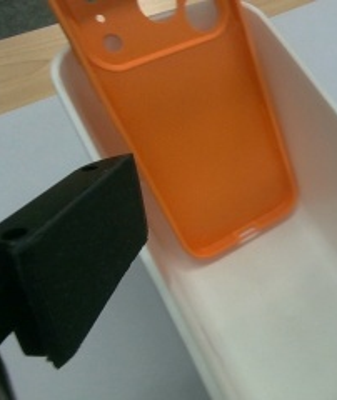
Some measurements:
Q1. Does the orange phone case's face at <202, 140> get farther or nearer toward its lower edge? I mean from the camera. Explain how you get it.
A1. Normal (right, down, forward): x=0.19, y=0.35, z=-0.92
Result: farther

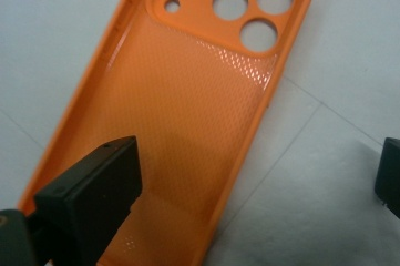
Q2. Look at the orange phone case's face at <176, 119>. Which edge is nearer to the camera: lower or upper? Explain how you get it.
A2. Normal (right, down, forward): x=-0.20, y=-0.13, z=-0.97
Result: lower

